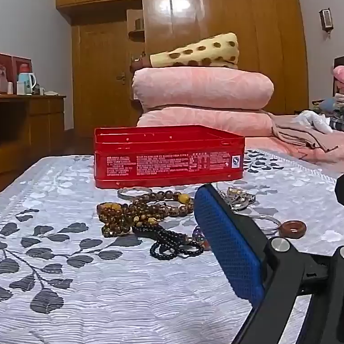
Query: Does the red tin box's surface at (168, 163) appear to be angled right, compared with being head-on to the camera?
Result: yes
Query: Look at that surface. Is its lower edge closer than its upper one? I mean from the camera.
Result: no
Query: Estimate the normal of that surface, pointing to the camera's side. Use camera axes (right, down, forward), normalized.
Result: [0.27, 0.24, -0.93]
